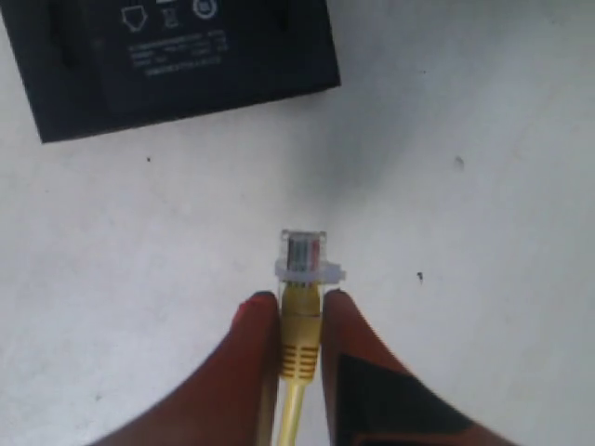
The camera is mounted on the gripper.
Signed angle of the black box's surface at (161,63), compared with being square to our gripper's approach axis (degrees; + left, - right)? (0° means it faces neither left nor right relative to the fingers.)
-6
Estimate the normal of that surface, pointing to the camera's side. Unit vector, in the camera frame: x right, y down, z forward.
x=0.11, y=0.22, z=-0.97
